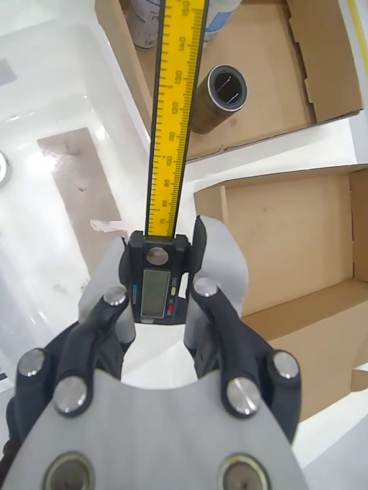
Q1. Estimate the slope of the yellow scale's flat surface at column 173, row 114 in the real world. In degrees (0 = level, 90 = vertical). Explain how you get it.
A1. Normal (right, down, forward): [0.11, 0.54, -0.83]
Up: [0.38, 0.11, -0.92]
Result: 30 deg

